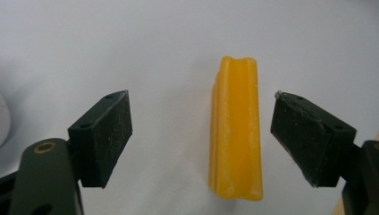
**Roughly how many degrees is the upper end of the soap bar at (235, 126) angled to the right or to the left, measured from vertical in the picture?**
Right by 1°

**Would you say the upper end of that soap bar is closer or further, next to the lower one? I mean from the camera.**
Further

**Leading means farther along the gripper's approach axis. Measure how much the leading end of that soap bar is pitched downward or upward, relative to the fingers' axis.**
Up by 55°

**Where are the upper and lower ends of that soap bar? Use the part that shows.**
(237, 56) and (233, 199)

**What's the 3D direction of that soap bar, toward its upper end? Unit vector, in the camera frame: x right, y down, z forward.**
x=0.10, y=-0.95, z=0.30

